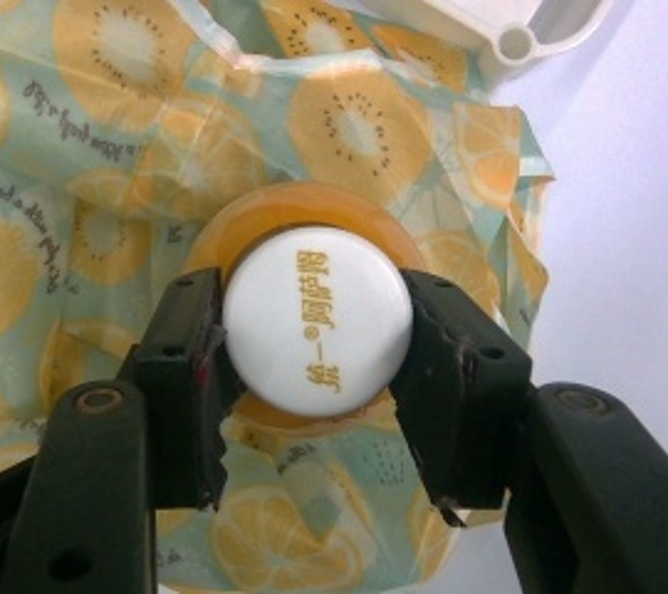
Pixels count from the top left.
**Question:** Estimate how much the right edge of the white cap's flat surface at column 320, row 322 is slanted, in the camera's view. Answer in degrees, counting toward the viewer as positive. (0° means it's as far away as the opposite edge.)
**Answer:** -3

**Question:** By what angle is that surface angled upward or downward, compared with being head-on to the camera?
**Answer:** downward by 7 deg

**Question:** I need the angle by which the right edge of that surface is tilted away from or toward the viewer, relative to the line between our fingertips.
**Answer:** toward the viewer by 3 deg

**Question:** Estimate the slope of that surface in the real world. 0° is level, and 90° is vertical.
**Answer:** 4 deg

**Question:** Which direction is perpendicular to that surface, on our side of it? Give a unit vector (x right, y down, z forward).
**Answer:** (0.08, 0.08, -0.99)

